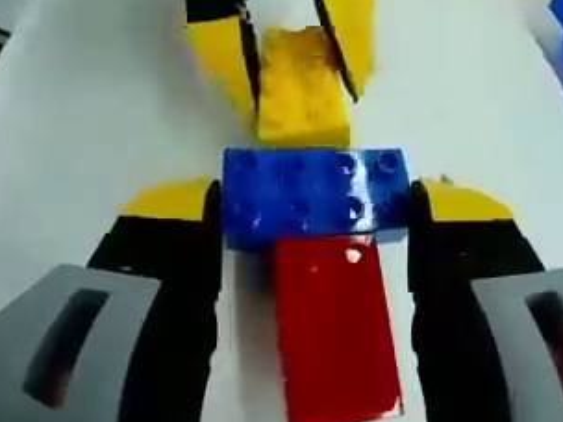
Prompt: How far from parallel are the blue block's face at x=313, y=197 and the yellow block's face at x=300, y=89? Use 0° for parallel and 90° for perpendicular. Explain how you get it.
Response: Normal (right, down, forward): (0.00, -0.29, -0.96)
Other normal: (-0.13, -0.31, -0.94)
Result: 8 degrees

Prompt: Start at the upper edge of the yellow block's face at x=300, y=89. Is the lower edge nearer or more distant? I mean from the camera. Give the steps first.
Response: Normal (right, down, forward): (-0.13, -0.31, -0.94)
Result: Nearer

